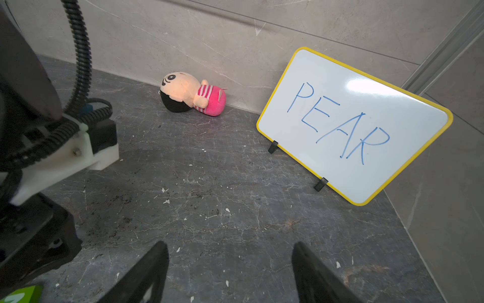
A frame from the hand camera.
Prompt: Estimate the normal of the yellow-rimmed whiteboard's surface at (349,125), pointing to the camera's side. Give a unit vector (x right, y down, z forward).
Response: (-0.52, 0.07, -0.85)

